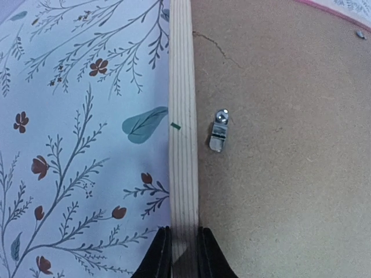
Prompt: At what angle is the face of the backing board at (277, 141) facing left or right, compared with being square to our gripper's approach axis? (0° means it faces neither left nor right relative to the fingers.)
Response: Right by 1°

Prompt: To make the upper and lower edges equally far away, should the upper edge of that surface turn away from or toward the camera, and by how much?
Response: Turn it toward the camera by 9°

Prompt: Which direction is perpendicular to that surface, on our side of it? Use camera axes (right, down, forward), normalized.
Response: (0.01, -0.14, -0.99)

